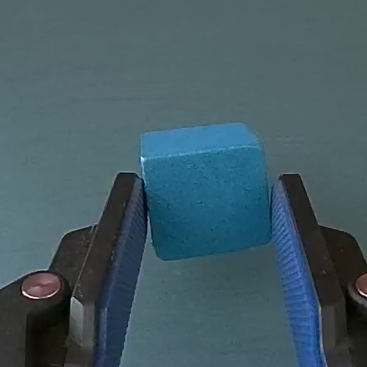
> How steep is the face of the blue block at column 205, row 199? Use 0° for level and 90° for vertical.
49°
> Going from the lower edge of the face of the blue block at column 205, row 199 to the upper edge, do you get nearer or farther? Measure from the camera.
nearer
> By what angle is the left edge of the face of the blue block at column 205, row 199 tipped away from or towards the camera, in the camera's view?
4° towards
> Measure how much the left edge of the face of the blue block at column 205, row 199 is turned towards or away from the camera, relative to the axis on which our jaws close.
4° towards
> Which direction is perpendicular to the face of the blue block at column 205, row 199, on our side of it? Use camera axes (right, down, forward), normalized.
[0.02, 0.33, -0.94]
